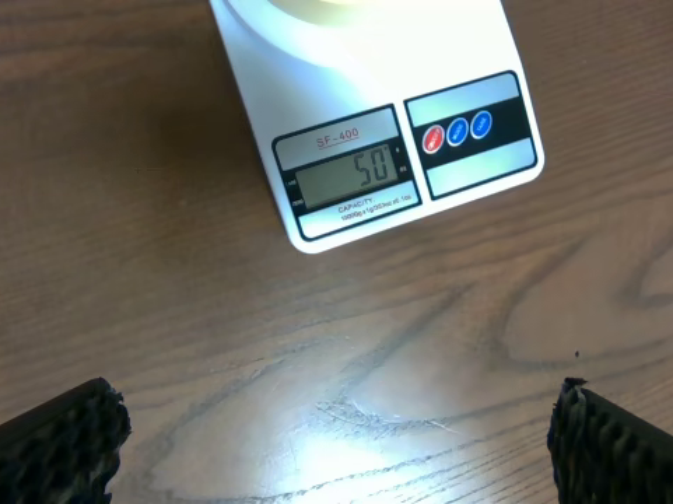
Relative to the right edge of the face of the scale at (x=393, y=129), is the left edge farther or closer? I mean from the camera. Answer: Closer
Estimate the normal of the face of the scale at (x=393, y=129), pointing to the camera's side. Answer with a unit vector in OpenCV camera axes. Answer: (0.17, 0.07, -0.98)
